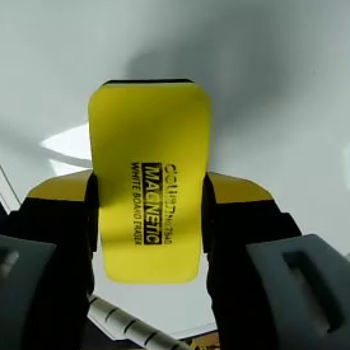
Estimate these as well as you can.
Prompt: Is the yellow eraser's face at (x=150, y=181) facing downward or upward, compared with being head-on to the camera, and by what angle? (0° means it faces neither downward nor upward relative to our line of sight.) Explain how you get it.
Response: Normal (right, down, forward): x=0.07, y=0.40, z=-0.91
Result: down by 25 degrees

